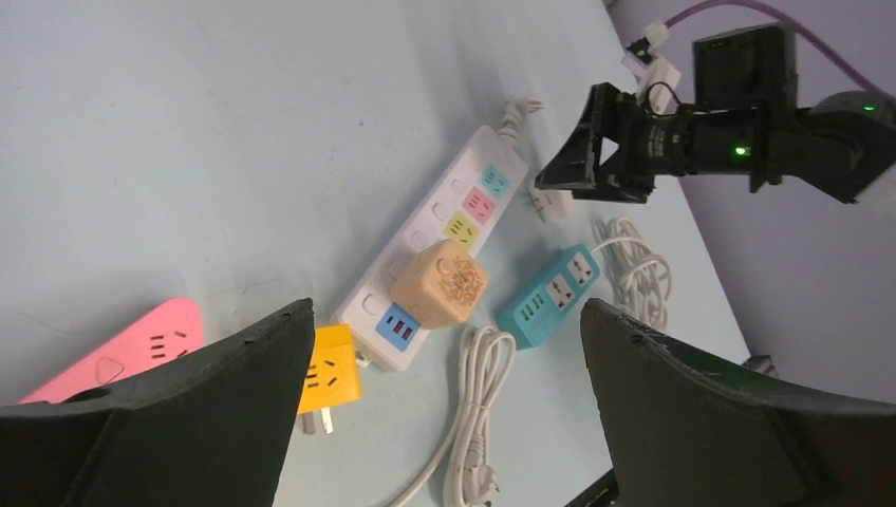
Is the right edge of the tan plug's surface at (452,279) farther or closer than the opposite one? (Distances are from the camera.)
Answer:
farther
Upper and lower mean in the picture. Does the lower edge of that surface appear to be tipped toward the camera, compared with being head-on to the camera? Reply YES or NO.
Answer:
YES
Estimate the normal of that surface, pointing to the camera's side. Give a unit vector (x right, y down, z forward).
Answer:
[0.53, -0.25, -0.81]
